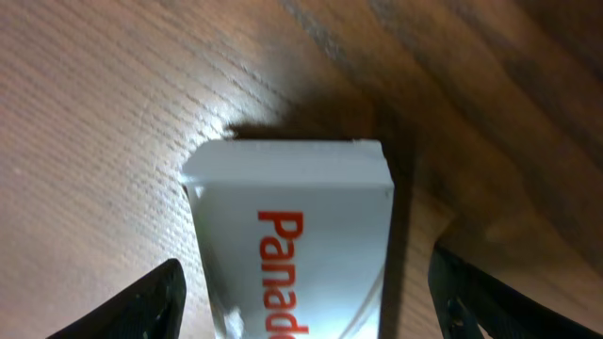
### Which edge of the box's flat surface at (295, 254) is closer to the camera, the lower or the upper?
Upper

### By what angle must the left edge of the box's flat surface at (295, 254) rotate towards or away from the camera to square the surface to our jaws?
Turn it 2 degrees towards the camera

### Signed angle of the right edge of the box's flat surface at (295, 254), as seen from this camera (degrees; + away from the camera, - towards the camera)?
-3

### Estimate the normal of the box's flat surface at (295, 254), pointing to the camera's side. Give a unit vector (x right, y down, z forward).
x=-0.03, y=0.39, z=-0.92

